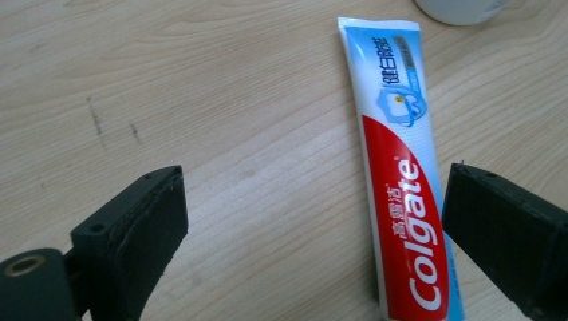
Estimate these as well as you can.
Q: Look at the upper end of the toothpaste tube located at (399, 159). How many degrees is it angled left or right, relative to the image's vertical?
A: 9° left
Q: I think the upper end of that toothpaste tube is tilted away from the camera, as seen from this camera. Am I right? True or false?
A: true
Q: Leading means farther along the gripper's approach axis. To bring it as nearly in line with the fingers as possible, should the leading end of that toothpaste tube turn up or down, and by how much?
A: turn it 51° down
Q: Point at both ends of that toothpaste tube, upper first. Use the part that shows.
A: (375, 6) and (423, 320)
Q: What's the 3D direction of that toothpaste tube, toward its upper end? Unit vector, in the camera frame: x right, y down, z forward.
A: x=0.00, y=-0.93, z=0.37
